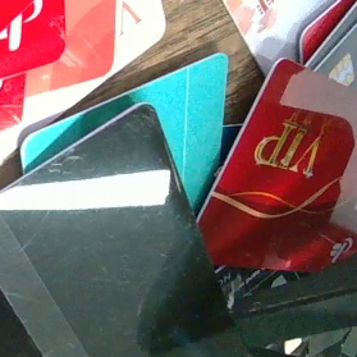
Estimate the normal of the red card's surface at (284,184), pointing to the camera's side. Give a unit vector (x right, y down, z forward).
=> x=0.71, y=0.43, z=-0.56
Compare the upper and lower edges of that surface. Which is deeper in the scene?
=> Lower.
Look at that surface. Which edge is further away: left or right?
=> Right.
